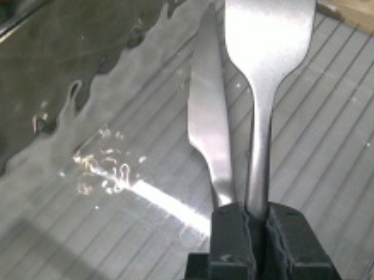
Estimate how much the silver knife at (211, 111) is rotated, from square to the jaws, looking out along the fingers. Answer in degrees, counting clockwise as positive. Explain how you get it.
Ends: upper (202, 5); lower (218, 205)
Axis, lower to upper (right, down, forward): [-0.03, -0.82, 0.58]
Fingers: [0.07, -0.14, 0.99]
Result: -6
